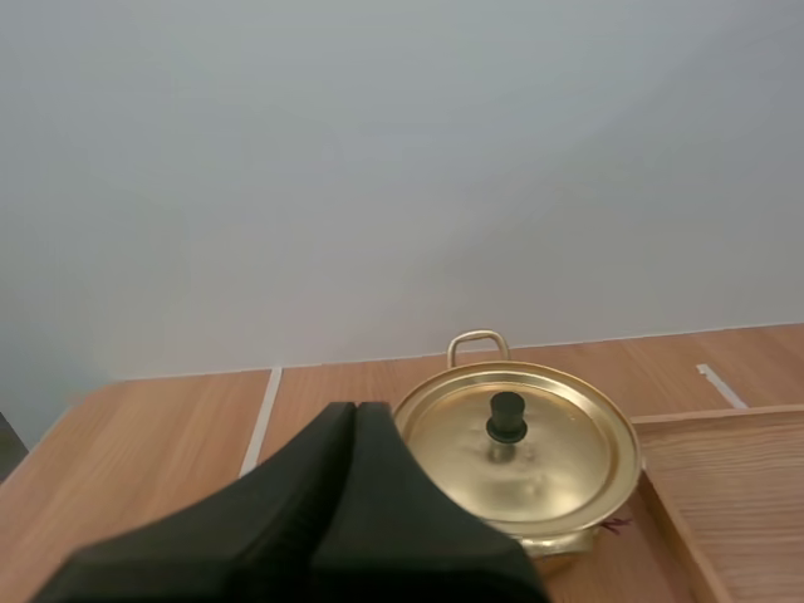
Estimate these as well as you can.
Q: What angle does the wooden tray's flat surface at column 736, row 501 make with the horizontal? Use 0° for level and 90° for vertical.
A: 1°
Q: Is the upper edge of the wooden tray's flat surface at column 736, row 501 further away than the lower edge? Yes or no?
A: Yes
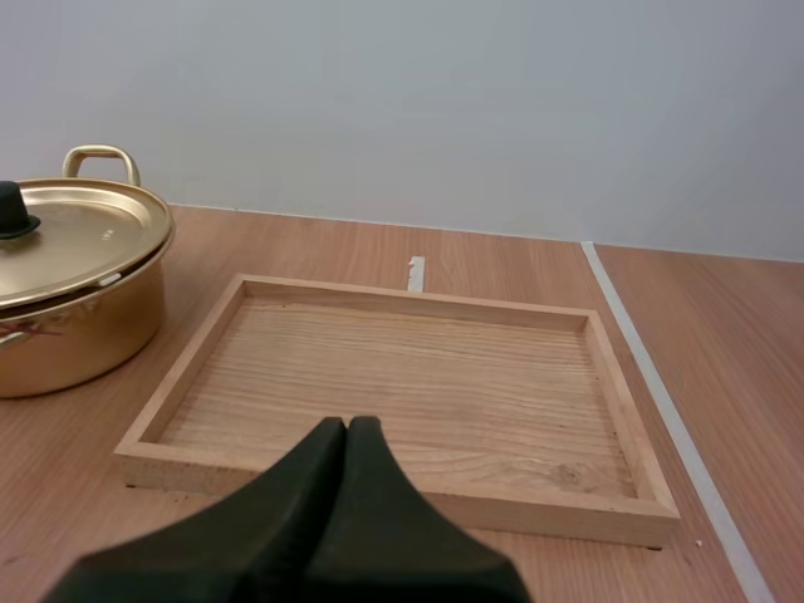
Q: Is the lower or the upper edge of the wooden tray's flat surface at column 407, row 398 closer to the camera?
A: Lower
